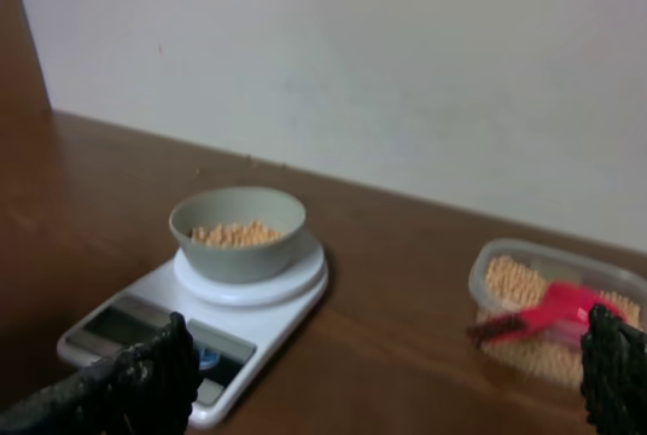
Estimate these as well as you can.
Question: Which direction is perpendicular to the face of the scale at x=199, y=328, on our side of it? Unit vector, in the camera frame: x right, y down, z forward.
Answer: x=-0.04, y=-0.85, z=-0.53

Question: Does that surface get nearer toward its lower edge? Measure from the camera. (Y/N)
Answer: Y

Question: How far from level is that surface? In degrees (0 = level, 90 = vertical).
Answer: 6°

